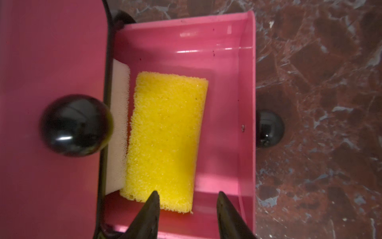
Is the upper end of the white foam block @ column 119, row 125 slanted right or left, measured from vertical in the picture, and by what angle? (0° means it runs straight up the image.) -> Right by 3 degrees
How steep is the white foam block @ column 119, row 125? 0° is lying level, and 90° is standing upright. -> 0 degrees
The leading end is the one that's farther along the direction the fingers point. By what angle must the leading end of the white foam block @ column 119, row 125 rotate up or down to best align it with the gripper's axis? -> Turn it down by 61 degrees
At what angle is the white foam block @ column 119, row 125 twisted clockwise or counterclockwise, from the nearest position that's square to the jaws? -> Clockwise by 1 degree
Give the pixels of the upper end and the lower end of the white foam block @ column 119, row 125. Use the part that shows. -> column 122, row 60 and column 116, row 192
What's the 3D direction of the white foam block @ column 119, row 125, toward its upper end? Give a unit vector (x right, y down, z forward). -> (0.03, -1.00, 0.05)
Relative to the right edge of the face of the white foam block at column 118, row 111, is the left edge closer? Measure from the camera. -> Yes
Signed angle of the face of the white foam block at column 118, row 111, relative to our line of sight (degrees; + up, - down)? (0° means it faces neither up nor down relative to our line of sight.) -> 2
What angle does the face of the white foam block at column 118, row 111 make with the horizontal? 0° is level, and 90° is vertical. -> 80 degrees
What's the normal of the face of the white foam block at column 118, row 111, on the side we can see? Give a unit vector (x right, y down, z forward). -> (0.93, 0.01, -0.36)
